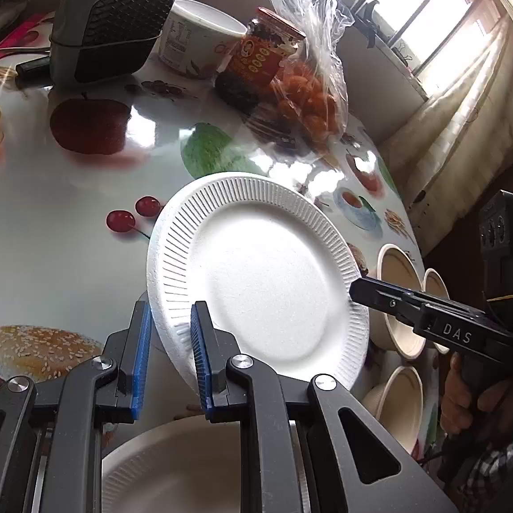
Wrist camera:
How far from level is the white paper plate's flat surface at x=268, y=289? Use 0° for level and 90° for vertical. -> 2 deg
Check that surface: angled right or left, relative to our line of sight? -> right
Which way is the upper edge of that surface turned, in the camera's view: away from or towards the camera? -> away
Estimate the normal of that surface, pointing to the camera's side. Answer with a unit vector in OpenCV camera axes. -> (0.57, -0.34, -0.75)
